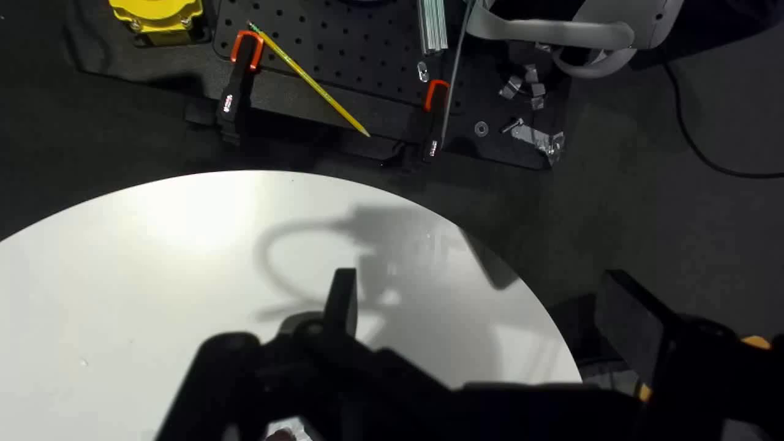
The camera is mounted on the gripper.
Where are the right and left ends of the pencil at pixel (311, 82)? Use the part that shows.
(369, 137) and (247, 21)
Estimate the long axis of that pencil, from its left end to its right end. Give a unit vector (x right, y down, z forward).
[0.71, 0.64, 0.29]
